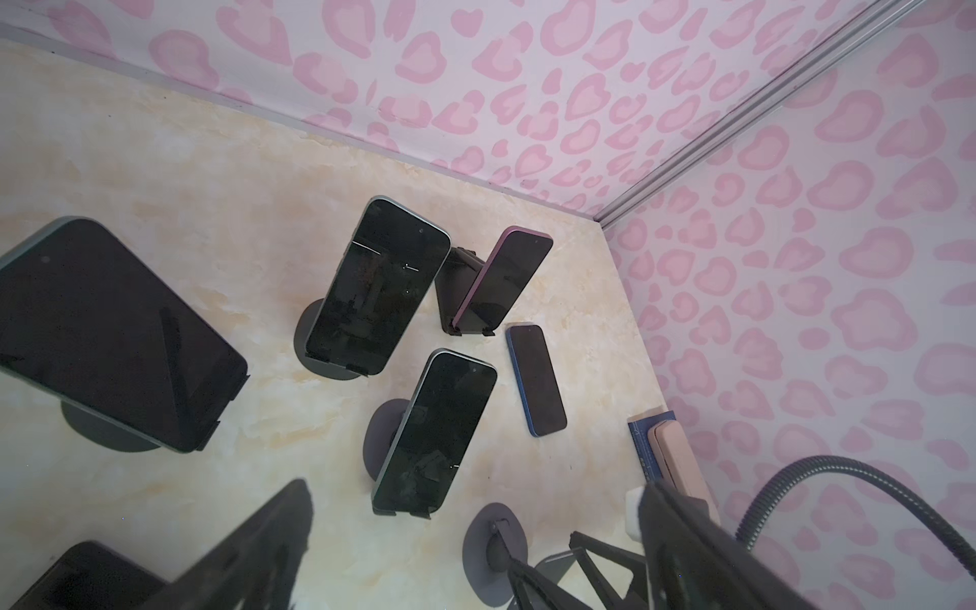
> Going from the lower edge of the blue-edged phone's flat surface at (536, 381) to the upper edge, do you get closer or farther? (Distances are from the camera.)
farther
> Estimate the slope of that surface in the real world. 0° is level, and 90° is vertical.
1 deg
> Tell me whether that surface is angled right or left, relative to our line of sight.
right
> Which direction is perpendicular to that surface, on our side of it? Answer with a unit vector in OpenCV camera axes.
(0.59, -0.38, -0.71)
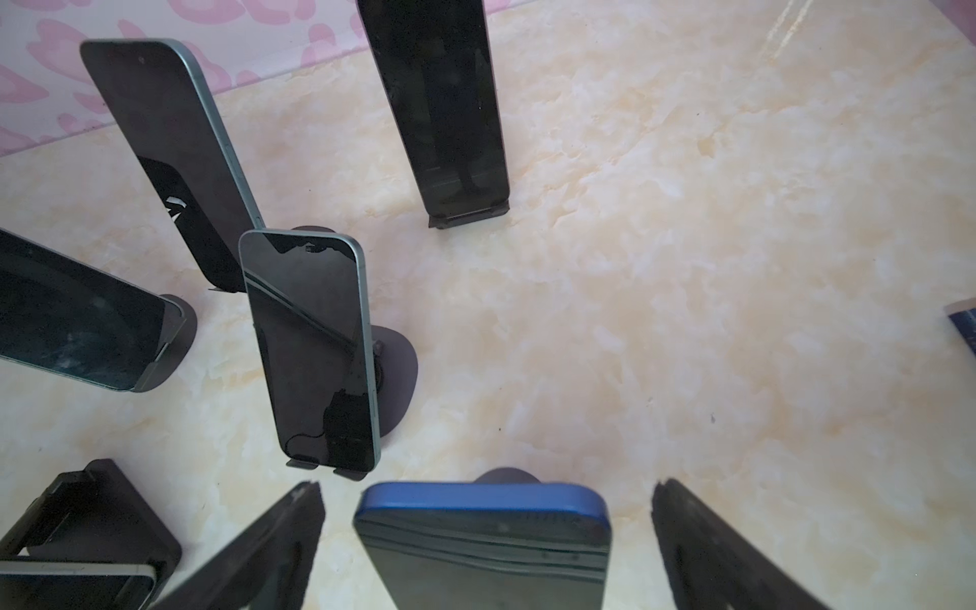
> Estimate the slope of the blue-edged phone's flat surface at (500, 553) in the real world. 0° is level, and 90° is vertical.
50 deg
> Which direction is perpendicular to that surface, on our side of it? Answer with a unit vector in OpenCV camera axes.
(-0.09, 0.48, -0.87)
